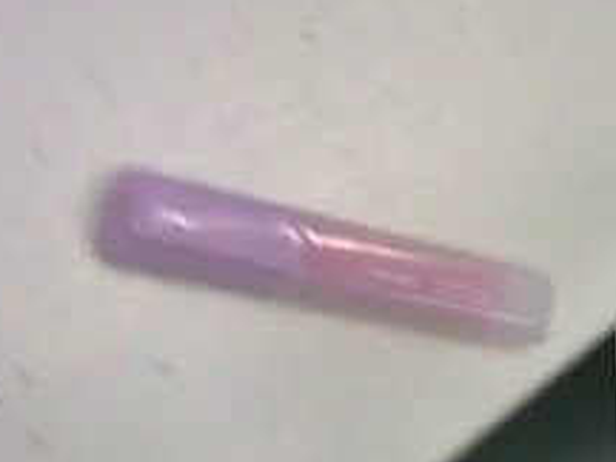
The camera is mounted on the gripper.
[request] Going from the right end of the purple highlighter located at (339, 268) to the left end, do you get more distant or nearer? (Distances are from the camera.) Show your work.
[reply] Ends: left (98, 211); right (550, 317)
Axis, right to left (right, down, forward): x=-0.95, y=-0.22, z=-0.23
Result: nearer
